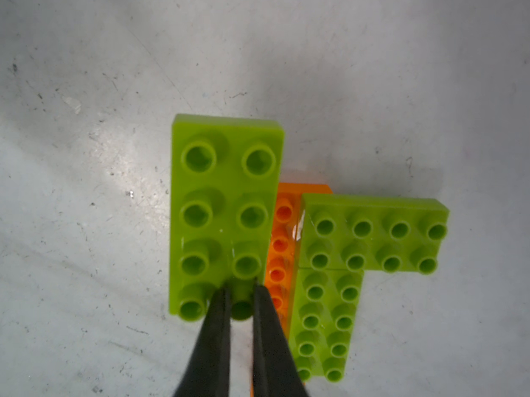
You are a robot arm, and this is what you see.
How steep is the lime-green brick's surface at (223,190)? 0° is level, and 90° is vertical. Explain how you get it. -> Normal (right, down, forward): x=0.17, y=0.44, z=-0.88
Up: x=0.09, y=0.45, z=-0.89
Result: 4°.
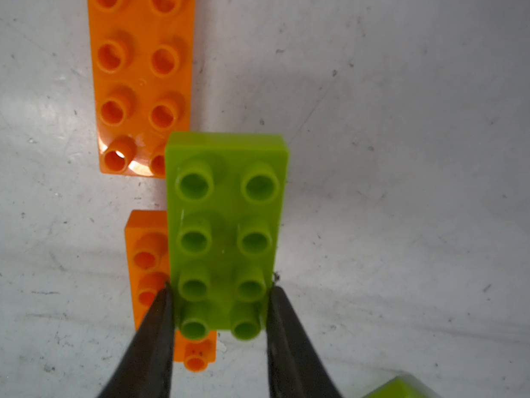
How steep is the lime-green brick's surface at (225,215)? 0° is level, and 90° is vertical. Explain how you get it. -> Normal (right, down, forward): x=0.13, y=0.50, z=-0.85
Up: x=0.11, y=0.53, z=-0.84
Result: 2°.
